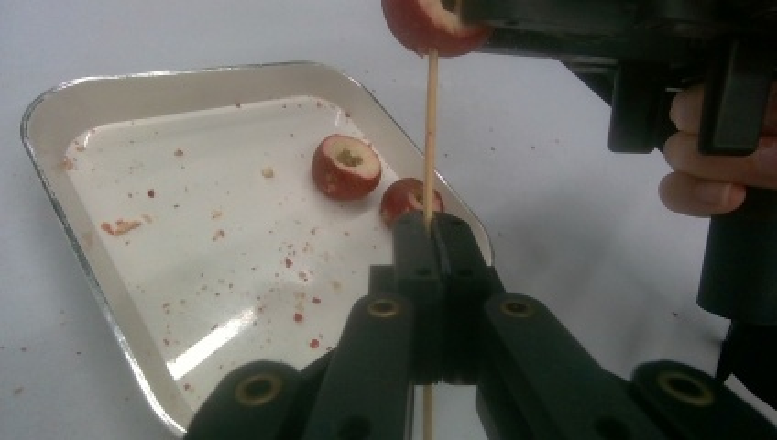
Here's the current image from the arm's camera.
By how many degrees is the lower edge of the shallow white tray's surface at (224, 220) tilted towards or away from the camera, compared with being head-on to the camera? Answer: 34° towards
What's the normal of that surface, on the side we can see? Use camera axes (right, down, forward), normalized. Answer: (0.41, -0.56, -0.72)
